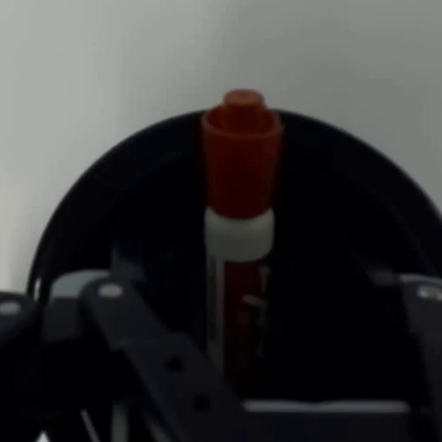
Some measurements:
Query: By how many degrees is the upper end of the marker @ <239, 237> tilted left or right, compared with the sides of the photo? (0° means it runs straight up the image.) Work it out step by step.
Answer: Ends: upper <243, 90>; lower <235, 390>
Result: 2° right
